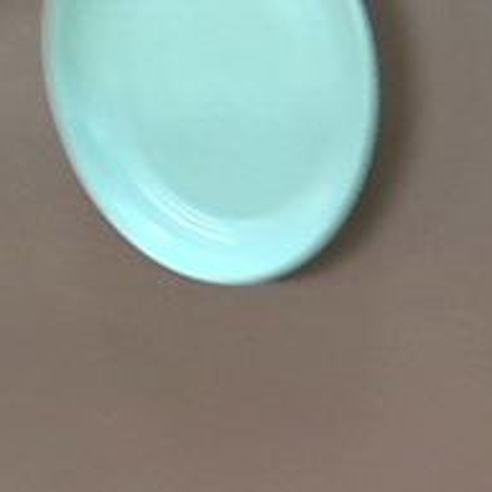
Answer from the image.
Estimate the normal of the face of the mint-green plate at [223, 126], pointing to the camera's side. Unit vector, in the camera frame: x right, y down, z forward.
(-0.51, 0.27, -0.82)
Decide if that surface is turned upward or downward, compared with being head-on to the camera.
downward
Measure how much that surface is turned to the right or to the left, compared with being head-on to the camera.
to the left by 32 degrees
